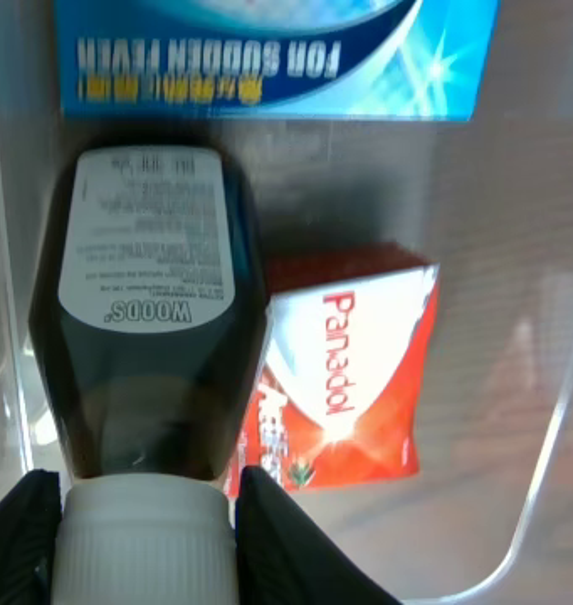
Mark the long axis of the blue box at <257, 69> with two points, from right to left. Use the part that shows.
<484, 67> and <59, 72>
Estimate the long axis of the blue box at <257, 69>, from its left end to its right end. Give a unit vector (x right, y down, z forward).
x=0.96, y=-0.02, z=0.28
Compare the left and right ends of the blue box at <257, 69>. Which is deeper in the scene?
the right end
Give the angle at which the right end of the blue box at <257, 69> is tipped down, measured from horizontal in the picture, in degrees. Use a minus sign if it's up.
-1
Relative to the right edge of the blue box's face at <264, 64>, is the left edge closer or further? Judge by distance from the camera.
closer
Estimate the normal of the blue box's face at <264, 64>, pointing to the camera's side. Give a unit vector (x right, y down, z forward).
x=0.26, y=0.40, z=-0.88
